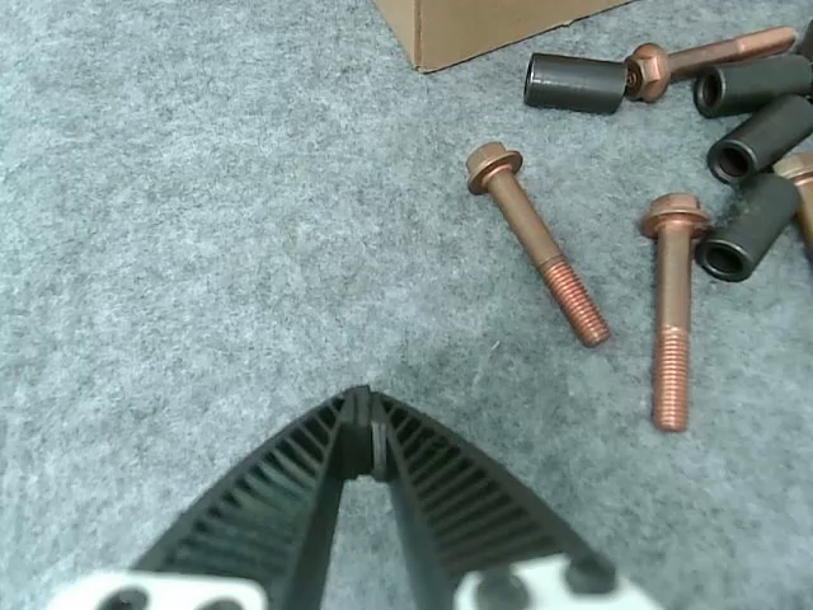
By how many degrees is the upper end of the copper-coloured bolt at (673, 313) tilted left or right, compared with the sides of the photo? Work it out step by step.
Ends: upper (677, 194); lower (670, 431)
Result: 2° right
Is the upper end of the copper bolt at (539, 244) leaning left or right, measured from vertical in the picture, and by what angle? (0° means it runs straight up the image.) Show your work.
Ends: upper (479, 147); lower (601, 342)
Result: 32° left
